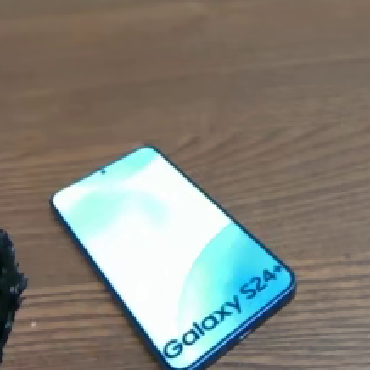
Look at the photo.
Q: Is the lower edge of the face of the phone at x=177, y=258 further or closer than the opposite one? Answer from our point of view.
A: Closer.
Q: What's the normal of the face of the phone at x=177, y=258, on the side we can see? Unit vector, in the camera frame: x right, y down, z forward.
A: (-0.19, -0.73, -0.66)
